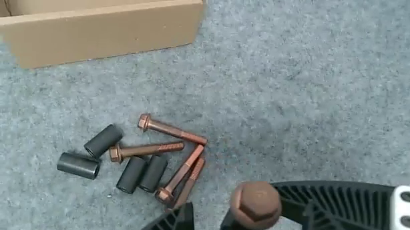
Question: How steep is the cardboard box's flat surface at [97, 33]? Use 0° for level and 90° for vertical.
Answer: 85°.

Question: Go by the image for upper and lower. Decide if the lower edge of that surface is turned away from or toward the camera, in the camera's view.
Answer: Away from the camera.

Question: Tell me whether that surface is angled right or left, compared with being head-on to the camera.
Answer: Right.

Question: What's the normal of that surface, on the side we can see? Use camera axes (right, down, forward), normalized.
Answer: (0.31, 0.86, -0.40)

